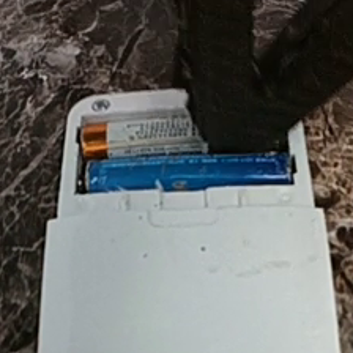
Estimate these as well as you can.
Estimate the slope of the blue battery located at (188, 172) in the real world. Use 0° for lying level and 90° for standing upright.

0°.

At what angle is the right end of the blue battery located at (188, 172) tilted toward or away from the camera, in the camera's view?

Toward by 4°.

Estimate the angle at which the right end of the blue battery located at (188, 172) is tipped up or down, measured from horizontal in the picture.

Up by 2°.

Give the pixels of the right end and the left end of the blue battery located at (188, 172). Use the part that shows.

(292, 171) and (85, 177)

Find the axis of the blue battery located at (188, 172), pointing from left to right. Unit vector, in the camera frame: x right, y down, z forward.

[1.00, -0.03, -0.09]

